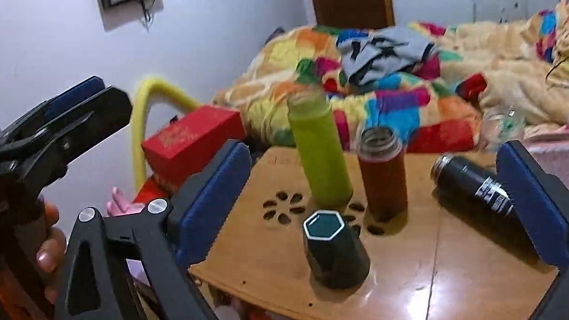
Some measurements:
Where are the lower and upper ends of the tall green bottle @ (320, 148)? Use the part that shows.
(338, 207) and (303, 87)

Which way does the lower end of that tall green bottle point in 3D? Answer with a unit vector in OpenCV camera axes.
[0.28, 0.80, 0.53]

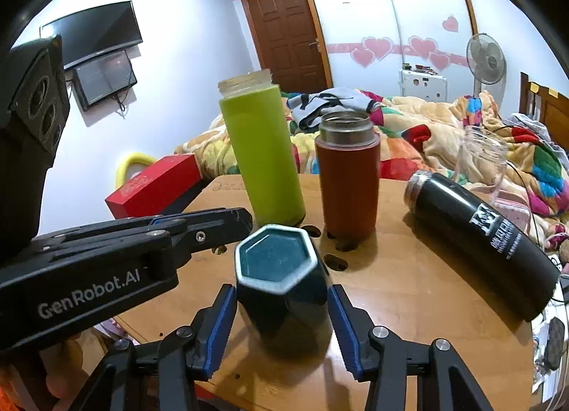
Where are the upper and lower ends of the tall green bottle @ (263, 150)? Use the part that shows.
(242, 75) and (284, 228)

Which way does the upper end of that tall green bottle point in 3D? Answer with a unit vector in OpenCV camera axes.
[-0.20, -0.81, -0.56]

